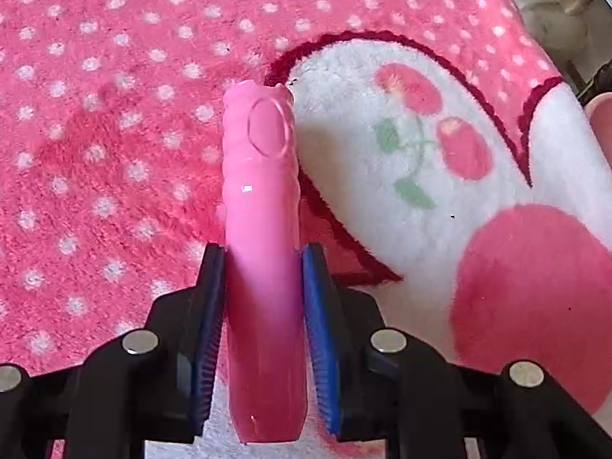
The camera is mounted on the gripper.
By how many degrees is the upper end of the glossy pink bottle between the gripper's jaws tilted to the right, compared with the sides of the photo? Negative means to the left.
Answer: -1
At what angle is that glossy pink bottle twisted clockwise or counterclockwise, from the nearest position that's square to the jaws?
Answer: counterclockwise by 1 degree
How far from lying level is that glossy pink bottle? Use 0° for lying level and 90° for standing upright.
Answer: 3 degrees
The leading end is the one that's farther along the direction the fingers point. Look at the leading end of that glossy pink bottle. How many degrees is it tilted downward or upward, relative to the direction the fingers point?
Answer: upward by 48 degrees
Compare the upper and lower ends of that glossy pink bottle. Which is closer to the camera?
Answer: the lower end
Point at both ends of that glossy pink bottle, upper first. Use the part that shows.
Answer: <261, 80> and <267, 442>
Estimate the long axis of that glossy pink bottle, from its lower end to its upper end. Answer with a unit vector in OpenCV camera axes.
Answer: x=-0.05, y=-0.96, z=0.27
